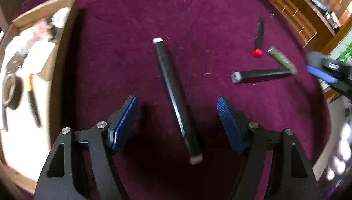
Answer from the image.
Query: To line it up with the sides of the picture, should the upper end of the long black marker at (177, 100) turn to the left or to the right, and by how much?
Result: Turn it 18 deg to the right
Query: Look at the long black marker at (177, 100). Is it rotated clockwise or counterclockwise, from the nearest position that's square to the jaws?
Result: Counterclockwise
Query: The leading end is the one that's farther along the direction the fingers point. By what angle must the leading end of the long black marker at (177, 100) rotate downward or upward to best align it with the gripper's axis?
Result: Turn it 47 deg downward
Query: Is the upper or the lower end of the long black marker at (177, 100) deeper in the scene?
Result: The upper end
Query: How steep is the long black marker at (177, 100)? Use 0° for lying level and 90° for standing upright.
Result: 2 deg
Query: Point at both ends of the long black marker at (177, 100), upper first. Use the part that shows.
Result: (157, 37) and (199, 163)
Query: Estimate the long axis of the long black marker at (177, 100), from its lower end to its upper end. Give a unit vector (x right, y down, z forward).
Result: x=-0.30, y=-0.93, z=0.20
